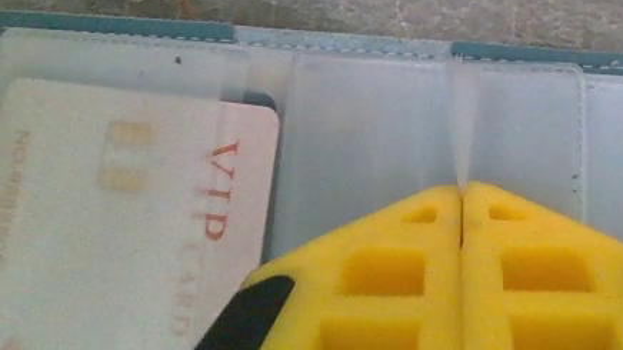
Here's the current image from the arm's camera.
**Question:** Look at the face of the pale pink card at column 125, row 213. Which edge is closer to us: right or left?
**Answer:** right

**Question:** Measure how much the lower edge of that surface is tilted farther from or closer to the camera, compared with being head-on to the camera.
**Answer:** farther by 8 degrees

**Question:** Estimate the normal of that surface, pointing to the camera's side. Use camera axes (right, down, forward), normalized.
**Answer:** [-0.31, 0.09, -0.95]

